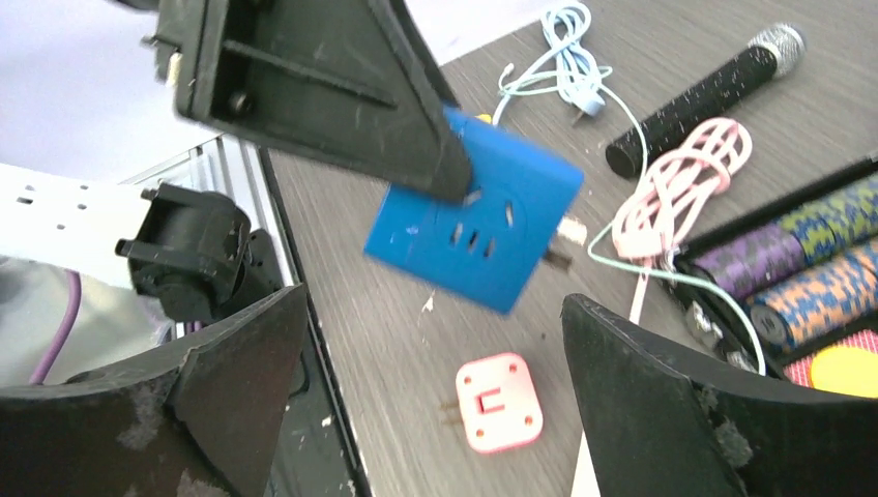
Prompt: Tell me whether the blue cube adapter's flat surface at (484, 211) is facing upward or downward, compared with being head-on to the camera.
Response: Down.

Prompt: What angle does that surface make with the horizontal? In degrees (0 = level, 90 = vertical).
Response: 52°.

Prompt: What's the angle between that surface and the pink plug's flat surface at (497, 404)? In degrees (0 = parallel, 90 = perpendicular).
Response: 52°.

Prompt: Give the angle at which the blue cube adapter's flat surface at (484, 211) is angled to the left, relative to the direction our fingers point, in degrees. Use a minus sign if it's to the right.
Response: 5

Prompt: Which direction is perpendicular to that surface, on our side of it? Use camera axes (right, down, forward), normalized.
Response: x=-0.08, y=0.31, z=-0.95

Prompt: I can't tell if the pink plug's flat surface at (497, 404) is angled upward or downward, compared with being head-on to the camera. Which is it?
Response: Up.

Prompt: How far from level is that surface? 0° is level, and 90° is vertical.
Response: 1°.

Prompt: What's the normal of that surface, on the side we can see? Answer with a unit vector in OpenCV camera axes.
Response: x=-0.23, y=-0.54, z=-0.81

